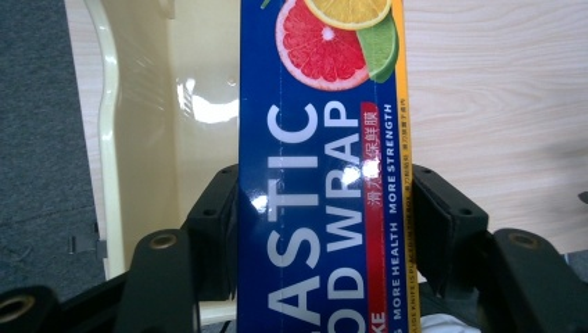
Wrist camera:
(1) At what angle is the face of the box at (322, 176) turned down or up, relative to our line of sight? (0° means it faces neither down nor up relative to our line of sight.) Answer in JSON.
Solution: {"direction": "up", "degrees": 5}
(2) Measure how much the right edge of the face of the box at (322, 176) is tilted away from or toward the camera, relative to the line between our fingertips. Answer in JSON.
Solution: {"direction": "away", "degrees": 2}
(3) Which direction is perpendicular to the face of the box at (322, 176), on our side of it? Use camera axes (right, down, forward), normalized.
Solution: x=0.03, y=-0.12, z=-0.99
